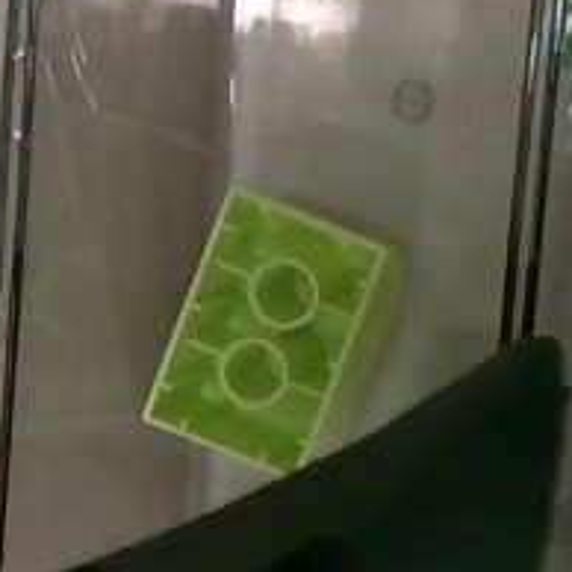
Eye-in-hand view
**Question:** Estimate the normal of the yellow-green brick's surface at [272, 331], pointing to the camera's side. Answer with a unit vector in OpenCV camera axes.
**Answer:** x=-0.38, y=0.12, z=-0.92

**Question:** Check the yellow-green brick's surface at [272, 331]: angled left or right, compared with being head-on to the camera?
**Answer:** Left

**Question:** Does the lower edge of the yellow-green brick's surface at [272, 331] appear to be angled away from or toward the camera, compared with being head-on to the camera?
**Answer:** Away from the camera

